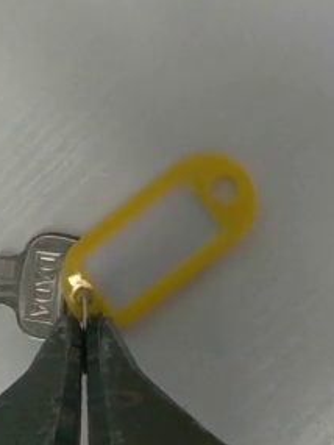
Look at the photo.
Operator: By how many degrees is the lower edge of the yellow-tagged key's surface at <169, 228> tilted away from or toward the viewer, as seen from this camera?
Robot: 2 degrees toward.
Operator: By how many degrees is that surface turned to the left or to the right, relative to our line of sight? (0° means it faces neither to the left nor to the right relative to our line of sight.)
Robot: 4 degrees left.
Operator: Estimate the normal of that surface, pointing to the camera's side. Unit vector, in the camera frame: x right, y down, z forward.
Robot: (-0.08, -0.04, -1.00)
